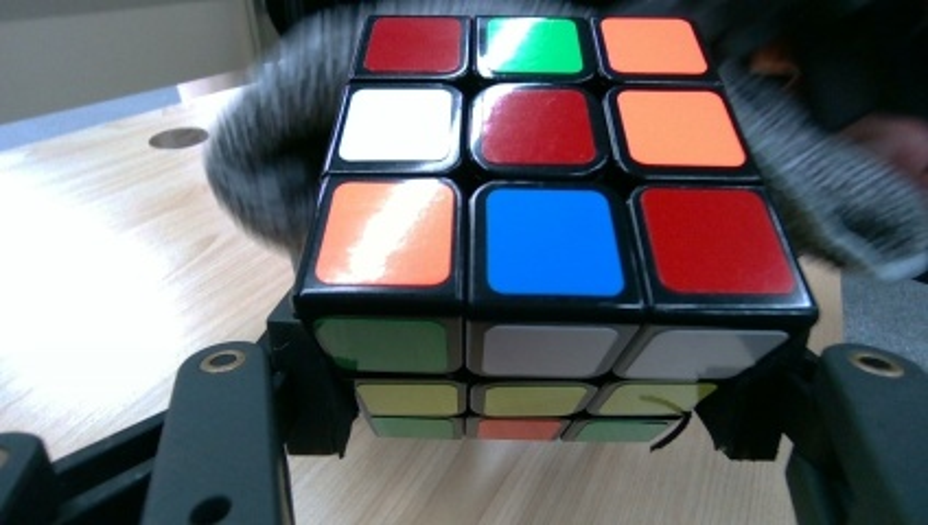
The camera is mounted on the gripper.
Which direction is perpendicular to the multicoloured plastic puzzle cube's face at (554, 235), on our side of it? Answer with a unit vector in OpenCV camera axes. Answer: [-0.01, -0.47, -0.88]
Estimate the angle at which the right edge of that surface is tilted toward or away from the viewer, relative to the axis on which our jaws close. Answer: 1° toward the viewer
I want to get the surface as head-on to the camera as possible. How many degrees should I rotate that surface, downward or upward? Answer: Turn it 32° downward
